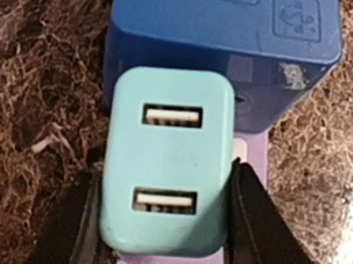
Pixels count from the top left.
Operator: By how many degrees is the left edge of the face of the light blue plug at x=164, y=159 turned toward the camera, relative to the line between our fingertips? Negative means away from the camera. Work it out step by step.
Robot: Normal (right, down, forward): [0.05, -0.20, -0.98]
Line between the fingertips: [1.00, -0.02, 0.03]
Result: 2
